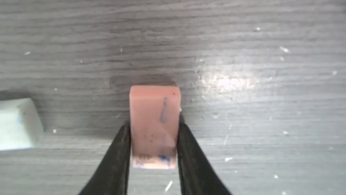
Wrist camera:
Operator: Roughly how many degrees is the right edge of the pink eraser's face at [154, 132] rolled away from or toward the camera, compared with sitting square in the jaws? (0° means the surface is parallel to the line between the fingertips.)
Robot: 1° toward the camera
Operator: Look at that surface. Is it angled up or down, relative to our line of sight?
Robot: down
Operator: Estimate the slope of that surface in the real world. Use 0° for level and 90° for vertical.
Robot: 4°
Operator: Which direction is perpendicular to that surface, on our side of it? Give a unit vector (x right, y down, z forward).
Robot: (0.10, 0.53, -0.84)
